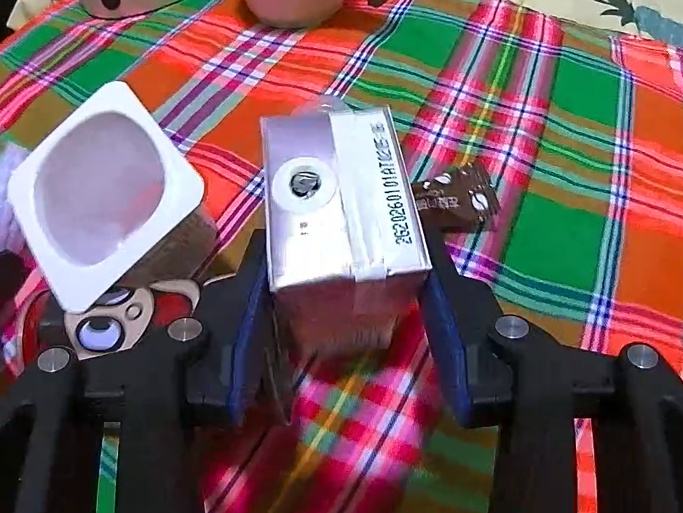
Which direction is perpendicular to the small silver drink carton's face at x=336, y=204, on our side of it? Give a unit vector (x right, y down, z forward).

x=-0.05, y=-0.40, z=-0.91

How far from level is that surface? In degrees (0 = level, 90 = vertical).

4 degrees.

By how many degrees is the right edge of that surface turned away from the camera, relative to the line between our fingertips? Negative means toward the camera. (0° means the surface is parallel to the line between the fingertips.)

-4

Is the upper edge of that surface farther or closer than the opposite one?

Farther.

